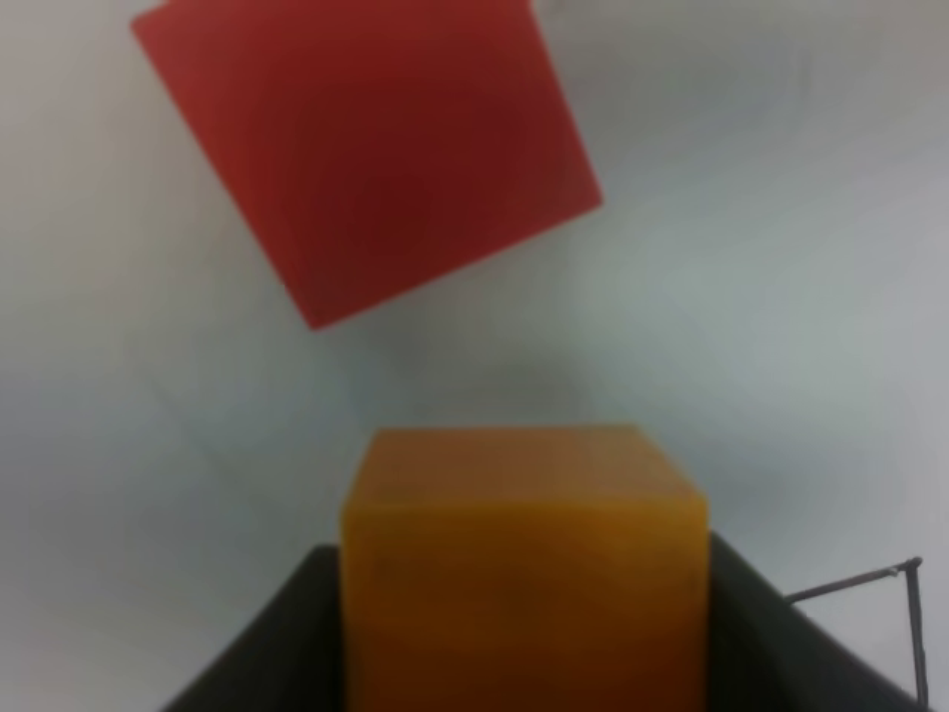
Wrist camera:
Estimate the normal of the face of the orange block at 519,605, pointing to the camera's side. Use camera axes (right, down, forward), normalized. [0.04, 0.14, -0.99]
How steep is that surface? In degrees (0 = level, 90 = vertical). 20 deg
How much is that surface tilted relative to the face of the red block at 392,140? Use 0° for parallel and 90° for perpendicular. 20 deg
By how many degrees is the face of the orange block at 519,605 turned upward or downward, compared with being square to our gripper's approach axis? 14 deg upward
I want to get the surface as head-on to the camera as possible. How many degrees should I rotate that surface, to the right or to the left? turn it 5 deg to the left
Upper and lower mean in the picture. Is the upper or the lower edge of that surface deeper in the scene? the lower edge
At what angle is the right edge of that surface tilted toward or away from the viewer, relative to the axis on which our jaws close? 2 deg away from the viewer
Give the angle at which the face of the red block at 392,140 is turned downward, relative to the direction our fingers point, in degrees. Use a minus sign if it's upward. 6
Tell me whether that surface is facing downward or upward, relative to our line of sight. downward
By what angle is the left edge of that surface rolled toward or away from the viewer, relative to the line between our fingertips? 6 deg toward the viewer
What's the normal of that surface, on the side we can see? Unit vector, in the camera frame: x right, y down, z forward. [0.11, 0.46, -0.88]
